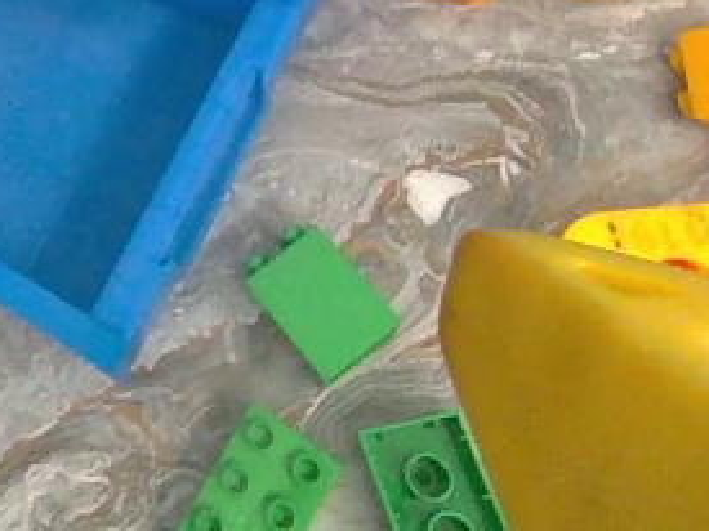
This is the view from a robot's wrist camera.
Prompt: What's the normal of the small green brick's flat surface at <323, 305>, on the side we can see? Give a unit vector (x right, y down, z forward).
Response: [0.03, -0.14, -0.99]

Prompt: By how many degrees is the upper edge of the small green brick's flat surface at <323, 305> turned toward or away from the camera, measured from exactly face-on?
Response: Away by 6°

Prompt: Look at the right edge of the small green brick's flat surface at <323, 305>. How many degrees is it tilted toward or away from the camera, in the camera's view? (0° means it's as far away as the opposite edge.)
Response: 0°

